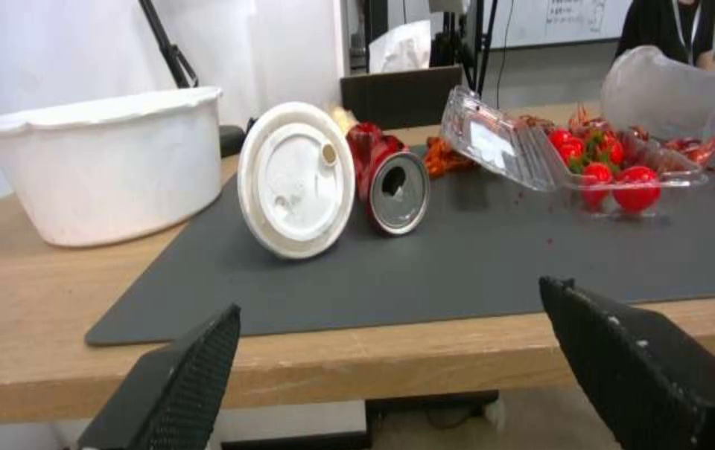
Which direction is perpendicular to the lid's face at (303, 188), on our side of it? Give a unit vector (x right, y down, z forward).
(0.26, 0.05, -0.96)

